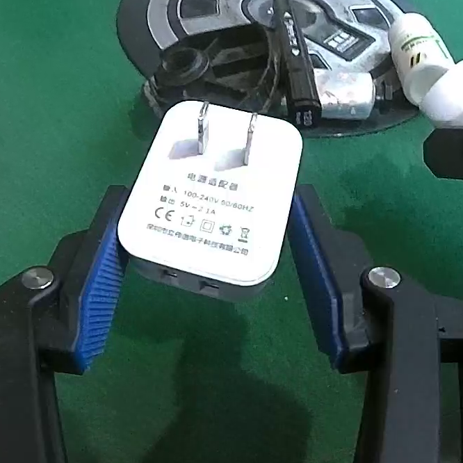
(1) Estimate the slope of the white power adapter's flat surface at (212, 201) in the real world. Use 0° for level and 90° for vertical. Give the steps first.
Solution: Normal (right, down, forward): [0.03, -0.44, -0.90]
Up: [0.08, -0.48, -0.87]
Result: 4 degrees
